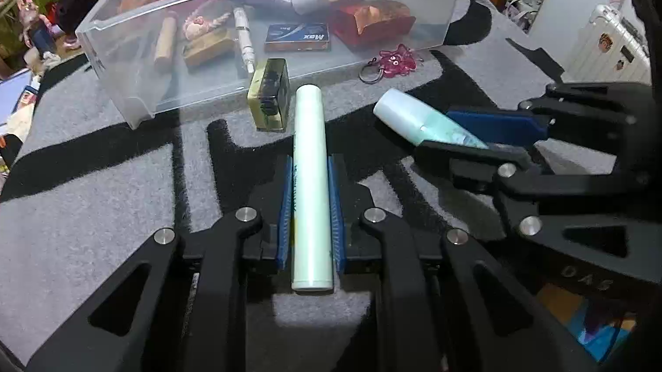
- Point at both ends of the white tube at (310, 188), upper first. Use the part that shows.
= (307, 85) and (314, 290)
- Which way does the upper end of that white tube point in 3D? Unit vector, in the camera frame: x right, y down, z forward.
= x=-0.08, y=-0.87, z=0.49
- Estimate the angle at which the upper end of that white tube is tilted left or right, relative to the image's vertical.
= 2° left
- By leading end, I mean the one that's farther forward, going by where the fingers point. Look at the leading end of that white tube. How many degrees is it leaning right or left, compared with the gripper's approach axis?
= 2° left
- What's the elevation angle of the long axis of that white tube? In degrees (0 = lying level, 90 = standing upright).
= 3°
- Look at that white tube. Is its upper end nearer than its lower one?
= no
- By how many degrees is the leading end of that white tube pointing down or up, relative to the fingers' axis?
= 26° up
